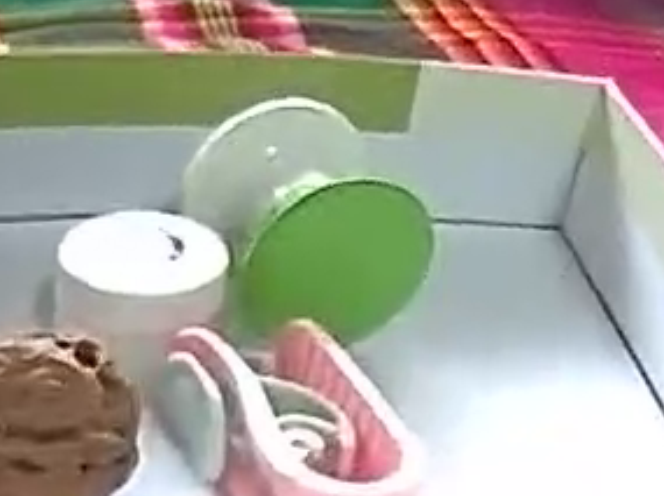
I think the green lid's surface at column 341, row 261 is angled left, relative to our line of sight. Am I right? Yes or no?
No
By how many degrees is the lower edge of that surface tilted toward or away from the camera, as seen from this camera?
33° away
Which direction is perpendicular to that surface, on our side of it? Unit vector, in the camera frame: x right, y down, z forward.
x=0.39, y=0.49, z=-0.78
